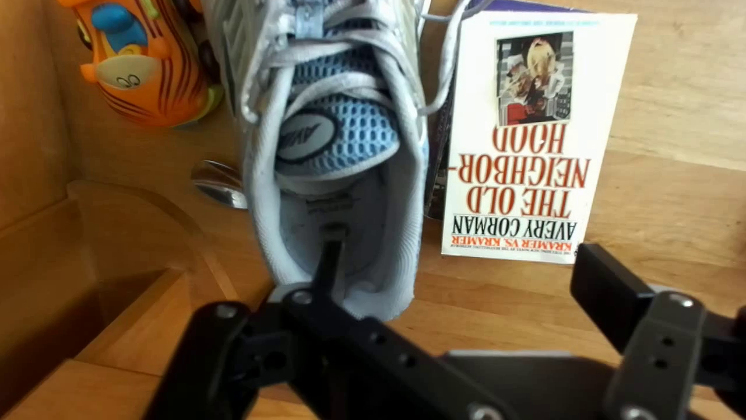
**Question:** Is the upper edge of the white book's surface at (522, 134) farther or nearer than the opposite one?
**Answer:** nearer

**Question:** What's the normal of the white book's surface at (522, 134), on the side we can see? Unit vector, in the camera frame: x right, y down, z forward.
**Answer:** x=-0.13, y=0.41, z=-0.90

